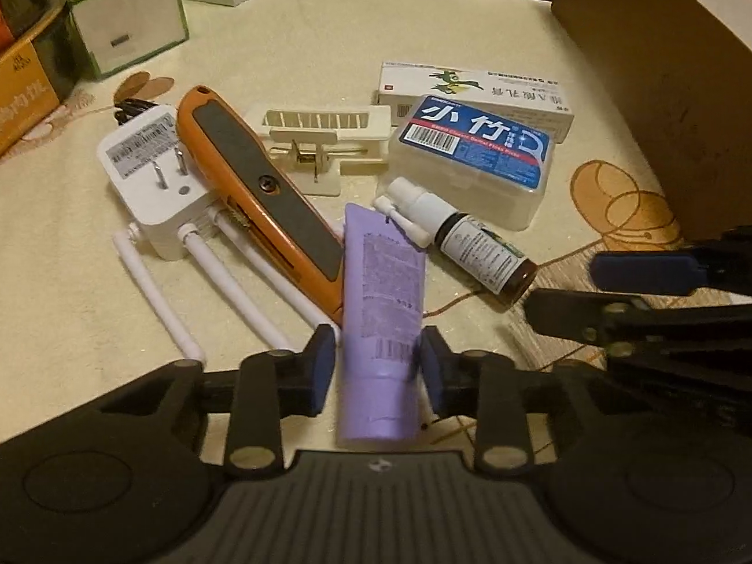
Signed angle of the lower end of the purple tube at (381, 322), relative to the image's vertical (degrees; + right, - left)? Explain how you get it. Ends: lower (377, 440); upper (384, 203)
Result: -2
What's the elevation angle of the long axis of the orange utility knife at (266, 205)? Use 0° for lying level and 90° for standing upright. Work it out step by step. Ends: upper (184, 95); lower (353, 312)
Axis, lower to upper (right, down, forward): [-0.64, -0.77, -0.02]
Up: [0.01, -0.49, -0.87]
Result: 23 degrees
